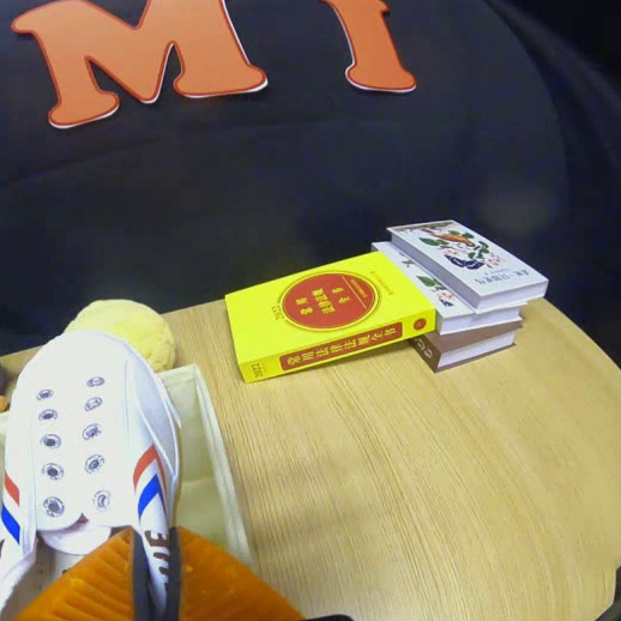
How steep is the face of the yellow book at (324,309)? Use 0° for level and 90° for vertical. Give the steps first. Normal (right, down, forward): [-0.17, -0.76, -0.63]
Up: [-0.06, -0.84, -0.54]
Result: 9 deg
